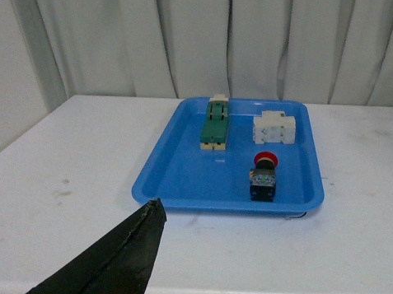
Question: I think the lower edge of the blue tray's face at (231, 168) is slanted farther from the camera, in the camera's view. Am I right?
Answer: No

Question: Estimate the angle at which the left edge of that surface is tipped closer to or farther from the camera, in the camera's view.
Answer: 2° farther

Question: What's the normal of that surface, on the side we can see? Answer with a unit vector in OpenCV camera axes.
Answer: (-0.07, -0.83, -0.56)

